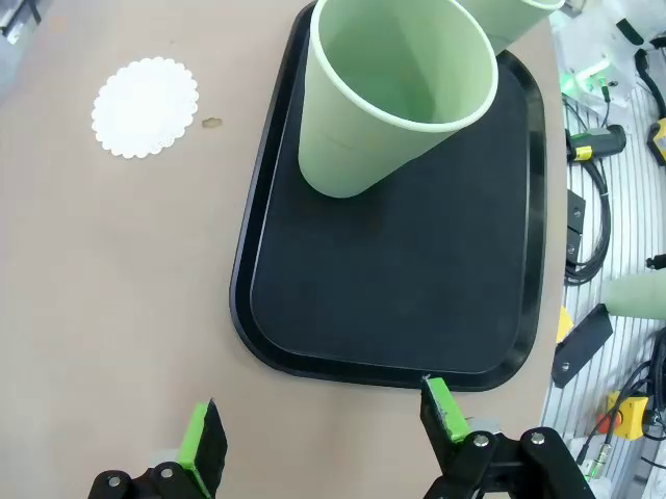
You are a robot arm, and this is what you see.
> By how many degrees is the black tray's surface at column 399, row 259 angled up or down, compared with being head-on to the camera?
5° up.
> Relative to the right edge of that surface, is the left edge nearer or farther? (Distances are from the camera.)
Nearer.
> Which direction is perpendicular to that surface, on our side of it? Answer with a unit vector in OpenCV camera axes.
(0.20, -0.10, -0.97)
